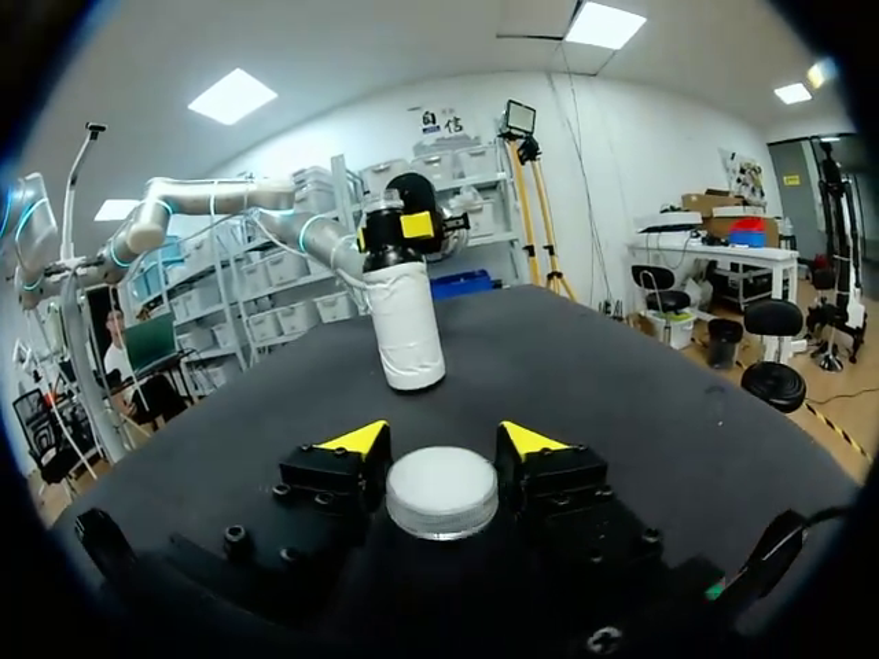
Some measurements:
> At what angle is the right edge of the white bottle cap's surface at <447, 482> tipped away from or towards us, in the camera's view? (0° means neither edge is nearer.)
3 degrees towards us
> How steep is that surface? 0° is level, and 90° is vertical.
9 degrees
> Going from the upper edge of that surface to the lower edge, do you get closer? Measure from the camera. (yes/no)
yes
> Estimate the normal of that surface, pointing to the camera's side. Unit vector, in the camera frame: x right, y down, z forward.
x=-0.04, y=-0.96, z=-0.29
